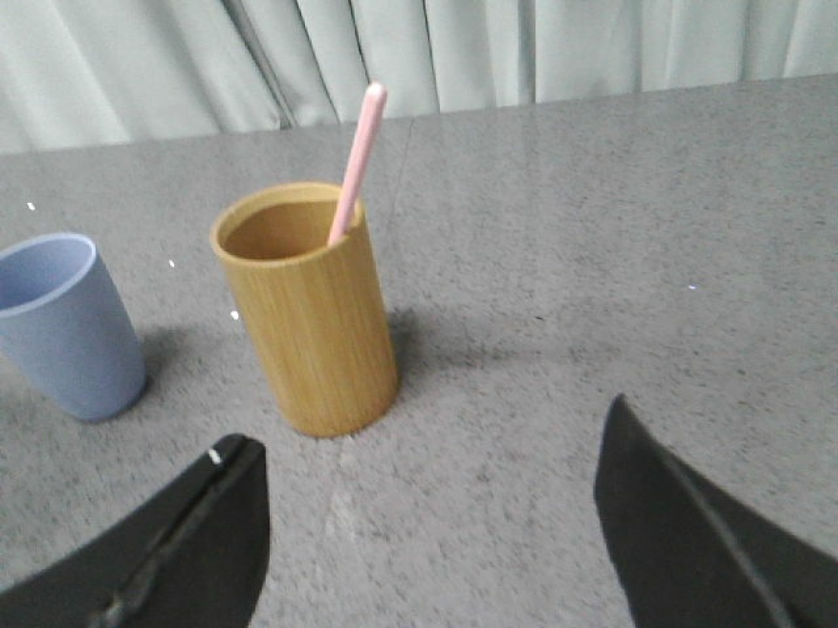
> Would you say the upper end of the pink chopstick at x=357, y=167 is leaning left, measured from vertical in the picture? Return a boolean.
false
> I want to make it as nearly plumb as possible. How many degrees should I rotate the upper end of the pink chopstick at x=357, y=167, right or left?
turn it left by 22°
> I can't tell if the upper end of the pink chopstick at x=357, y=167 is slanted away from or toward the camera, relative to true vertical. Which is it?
toward
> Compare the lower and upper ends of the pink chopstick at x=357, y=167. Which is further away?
lower
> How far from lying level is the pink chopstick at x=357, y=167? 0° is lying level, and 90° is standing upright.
62°
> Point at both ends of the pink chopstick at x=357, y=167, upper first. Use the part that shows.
x=379, y=83 and x=335, y=247
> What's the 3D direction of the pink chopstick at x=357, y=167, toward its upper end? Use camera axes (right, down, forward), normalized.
(0.28, -0.56, -0.78)
